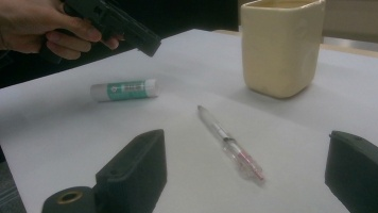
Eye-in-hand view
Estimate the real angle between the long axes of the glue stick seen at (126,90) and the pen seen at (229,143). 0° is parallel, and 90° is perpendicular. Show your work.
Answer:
Ends: left (90,93); right (158,88)
Axis, right to left (right, down, forward): x=-0.98, y=0.09, z=0.16
Other ends: upper (197,107); lower (262,181)
Other axis, lower to upper: x=-0.35, y=-0.44, z=0.83
Result: 64°.
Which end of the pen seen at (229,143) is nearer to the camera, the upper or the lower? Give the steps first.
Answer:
Ends: lower (262,181); upper (197,107)
Axis, upper to lower (right, down, forward): x=0.35, y=0.44, z=-0.83
Result: The lower end.
